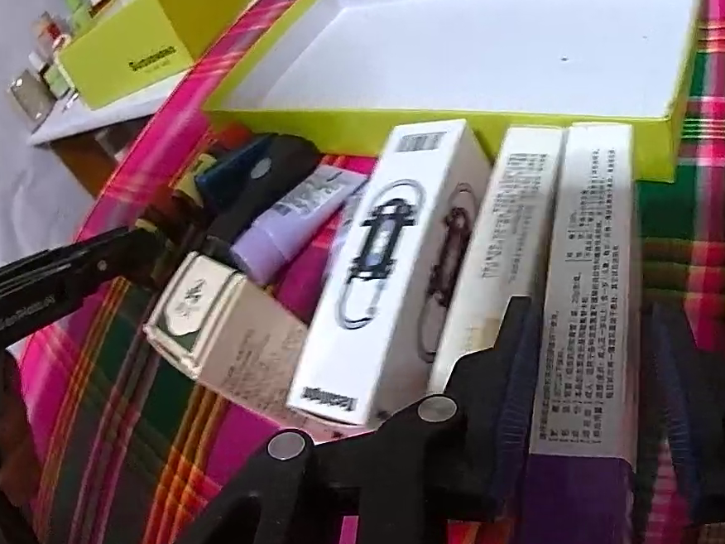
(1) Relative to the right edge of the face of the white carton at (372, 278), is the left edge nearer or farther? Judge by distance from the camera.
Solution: farther
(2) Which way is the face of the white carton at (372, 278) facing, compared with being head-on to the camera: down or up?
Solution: up
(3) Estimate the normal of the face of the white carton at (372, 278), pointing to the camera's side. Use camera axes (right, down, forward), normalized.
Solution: x=-0.52, y=-0.50, z=-0.70
